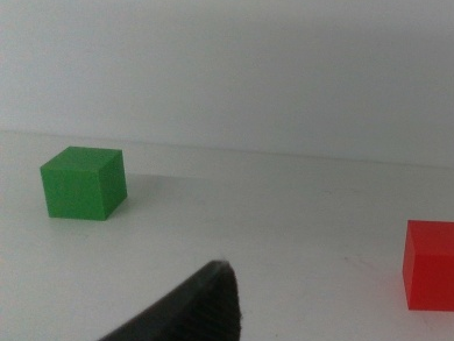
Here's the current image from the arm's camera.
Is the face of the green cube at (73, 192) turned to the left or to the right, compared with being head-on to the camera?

left

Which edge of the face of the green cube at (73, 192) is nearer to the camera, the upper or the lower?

upper

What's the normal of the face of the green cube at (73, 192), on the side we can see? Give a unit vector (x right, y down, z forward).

x=-0.15, y=0.45, z=-0.88

